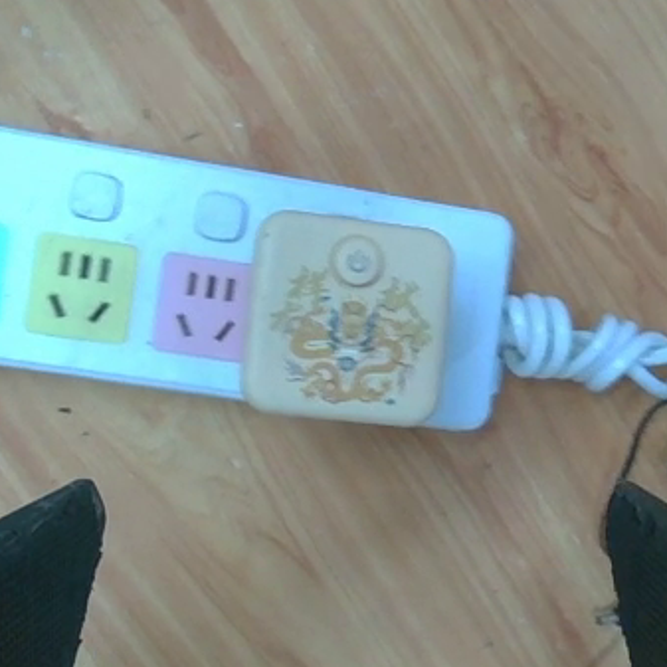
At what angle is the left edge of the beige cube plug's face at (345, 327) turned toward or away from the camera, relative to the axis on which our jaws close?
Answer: toward the camera by 9 deg
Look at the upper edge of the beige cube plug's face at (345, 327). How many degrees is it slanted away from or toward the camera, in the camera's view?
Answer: away from the camera by 3 deg
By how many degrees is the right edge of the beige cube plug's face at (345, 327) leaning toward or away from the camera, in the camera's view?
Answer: away from the camera by 6 deg
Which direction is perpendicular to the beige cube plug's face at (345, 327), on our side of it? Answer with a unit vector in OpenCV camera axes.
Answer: x=0.10, y=-0.05, z=-0.99
